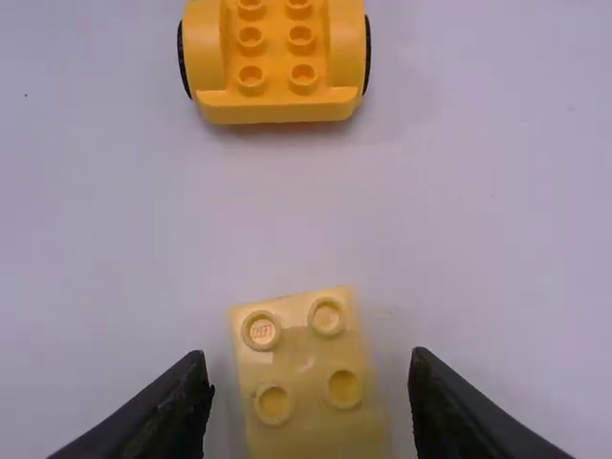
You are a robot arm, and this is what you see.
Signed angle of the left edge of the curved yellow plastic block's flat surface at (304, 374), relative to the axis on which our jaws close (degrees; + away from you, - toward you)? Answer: -6
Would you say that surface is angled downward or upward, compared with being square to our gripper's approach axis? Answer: up
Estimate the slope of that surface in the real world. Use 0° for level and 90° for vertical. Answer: 5°
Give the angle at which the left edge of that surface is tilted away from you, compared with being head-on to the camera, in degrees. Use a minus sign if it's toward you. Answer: -5
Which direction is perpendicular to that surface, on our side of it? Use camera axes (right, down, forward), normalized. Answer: (0.10, -0.31, -0.94)
